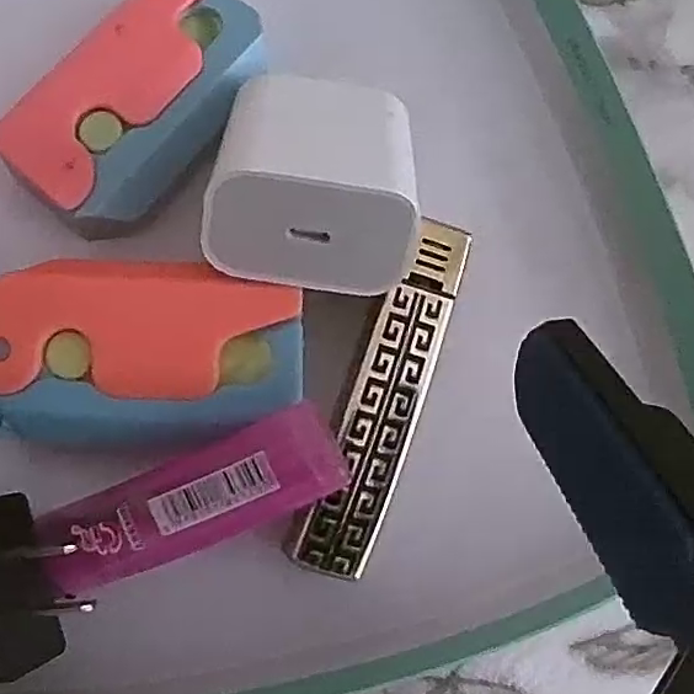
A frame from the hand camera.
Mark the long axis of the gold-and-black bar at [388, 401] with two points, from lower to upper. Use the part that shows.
[328, 577] and [438, 222]
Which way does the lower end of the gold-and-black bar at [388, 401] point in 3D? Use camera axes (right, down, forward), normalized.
[-0.28, 0.95, -0.16]
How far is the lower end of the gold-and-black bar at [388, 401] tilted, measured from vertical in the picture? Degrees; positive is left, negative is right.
17
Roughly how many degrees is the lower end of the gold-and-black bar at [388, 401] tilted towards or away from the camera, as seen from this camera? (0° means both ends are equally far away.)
7° towards
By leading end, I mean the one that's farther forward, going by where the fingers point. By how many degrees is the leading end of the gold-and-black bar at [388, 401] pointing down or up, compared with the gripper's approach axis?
50° up
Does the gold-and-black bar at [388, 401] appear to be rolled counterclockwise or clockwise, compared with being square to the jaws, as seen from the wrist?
clockwise
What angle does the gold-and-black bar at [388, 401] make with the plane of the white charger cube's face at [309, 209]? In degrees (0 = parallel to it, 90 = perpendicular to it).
52°
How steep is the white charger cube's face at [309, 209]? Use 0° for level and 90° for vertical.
54°
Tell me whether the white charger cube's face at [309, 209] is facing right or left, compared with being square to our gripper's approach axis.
left
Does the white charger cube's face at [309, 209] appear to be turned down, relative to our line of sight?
yes
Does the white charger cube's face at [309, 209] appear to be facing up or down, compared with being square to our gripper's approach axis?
down
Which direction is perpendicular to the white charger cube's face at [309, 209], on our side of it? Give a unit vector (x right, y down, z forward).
[-0.02, 0.71, -0.71]
